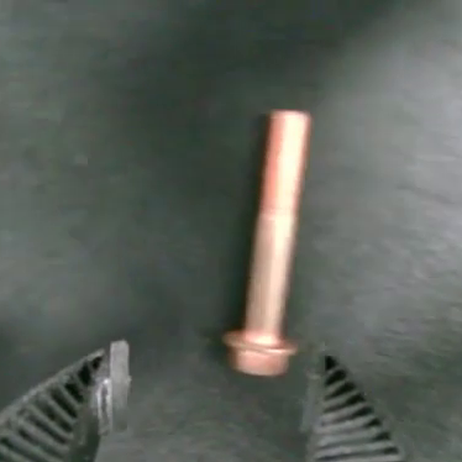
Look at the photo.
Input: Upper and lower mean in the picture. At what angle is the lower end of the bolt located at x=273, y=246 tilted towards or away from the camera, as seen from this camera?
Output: 5 deg away.
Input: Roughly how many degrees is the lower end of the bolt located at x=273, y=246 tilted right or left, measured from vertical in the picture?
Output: 8 deg left.
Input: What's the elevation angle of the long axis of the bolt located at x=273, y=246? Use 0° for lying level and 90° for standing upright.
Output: 3 deg.
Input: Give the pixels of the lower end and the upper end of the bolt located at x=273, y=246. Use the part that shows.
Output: x=255, y=375 and x=293, y=110
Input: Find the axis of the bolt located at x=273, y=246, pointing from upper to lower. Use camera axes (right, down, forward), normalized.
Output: [-0.12, 0.99, 0.07]
